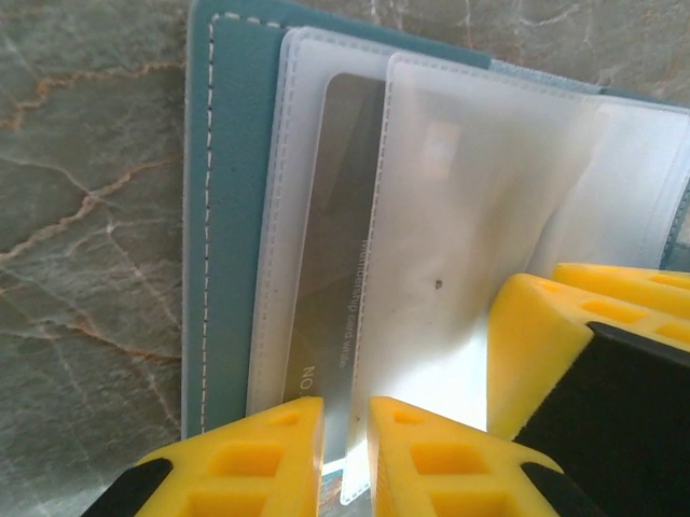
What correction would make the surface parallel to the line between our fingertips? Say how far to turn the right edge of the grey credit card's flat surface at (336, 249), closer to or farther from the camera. Turn it 26 degrees closer to the camera.
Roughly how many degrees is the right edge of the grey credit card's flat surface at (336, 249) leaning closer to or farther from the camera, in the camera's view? 26 degrees farther from the camera.
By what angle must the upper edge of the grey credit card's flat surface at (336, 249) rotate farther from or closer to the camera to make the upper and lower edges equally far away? Turn it 21 degrees farther from the camera.
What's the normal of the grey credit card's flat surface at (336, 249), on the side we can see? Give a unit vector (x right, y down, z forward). (0.43, 0.35, -0.83)
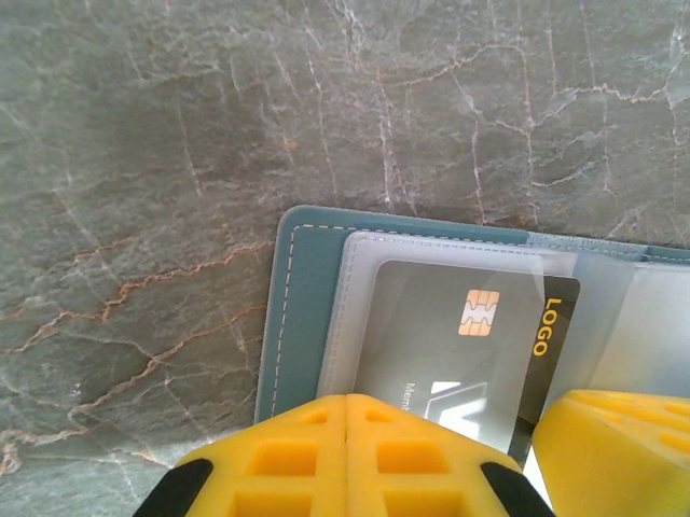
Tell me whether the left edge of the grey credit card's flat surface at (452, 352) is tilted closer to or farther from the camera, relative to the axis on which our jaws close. Closer to the camera.
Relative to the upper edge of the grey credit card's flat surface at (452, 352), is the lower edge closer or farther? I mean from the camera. Farther.
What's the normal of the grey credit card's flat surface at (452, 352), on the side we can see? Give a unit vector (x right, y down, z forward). (0.26, 0.26, -0.93)
